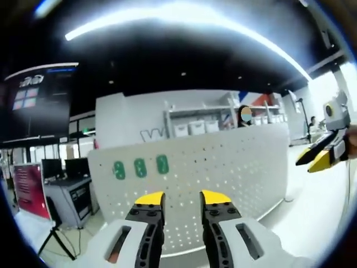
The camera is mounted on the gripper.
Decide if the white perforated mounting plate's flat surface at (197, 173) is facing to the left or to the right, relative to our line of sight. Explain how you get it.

Normal (right, down, forward): x=0.18, y=-0.13, z=-0.97
Result: Right

